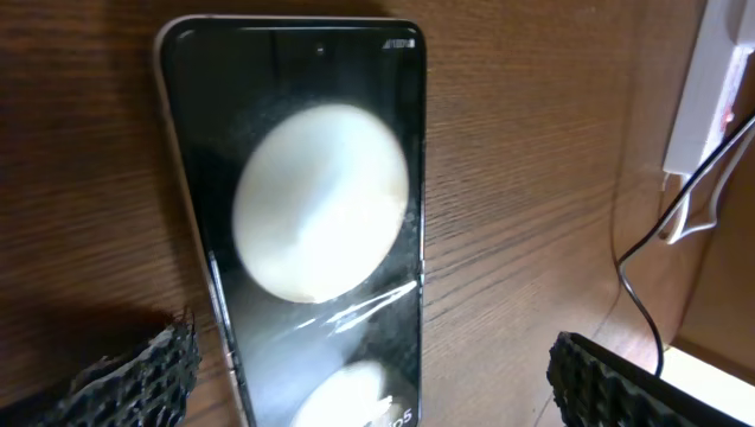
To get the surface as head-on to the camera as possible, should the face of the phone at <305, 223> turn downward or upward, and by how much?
Turn it 21 degrees up

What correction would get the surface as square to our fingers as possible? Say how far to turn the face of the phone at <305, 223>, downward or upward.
Turn it 4 degrees down

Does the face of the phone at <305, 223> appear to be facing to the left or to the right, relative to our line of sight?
Right

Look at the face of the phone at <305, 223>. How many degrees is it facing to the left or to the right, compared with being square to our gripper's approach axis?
39 degrees right

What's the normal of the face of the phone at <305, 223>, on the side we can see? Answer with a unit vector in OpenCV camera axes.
x=0.62, y=0.30, z=-0.73

